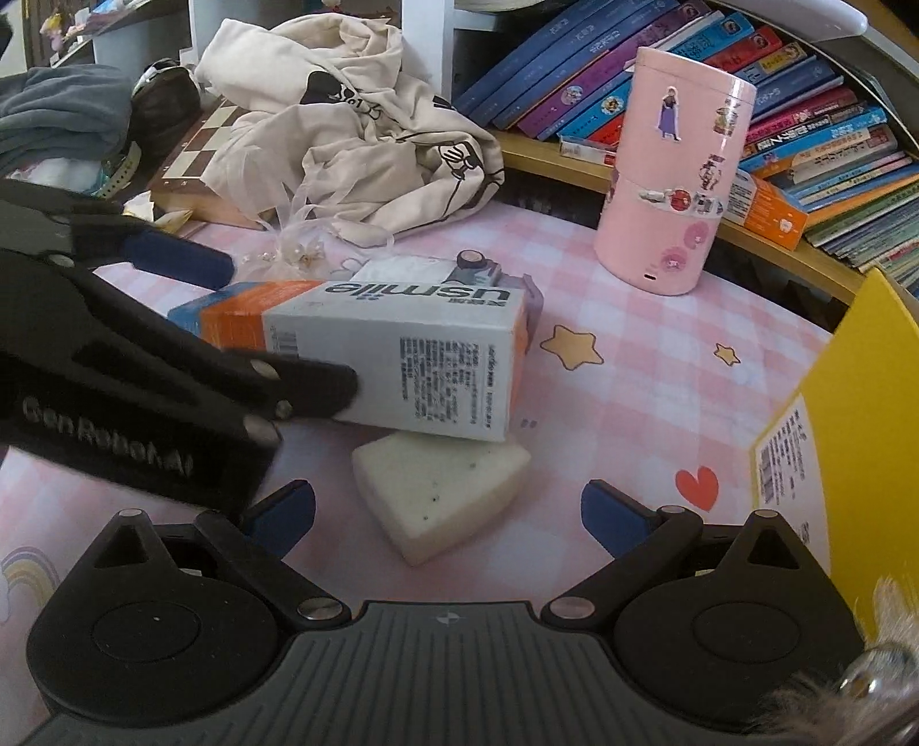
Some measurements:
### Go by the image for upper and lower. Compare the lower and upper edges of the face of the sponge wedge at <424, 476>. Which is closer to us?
Lower

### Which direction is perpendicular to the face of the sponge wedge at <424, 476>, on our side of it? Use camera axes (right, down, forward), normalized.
(0.00, -0.64, -0.77)

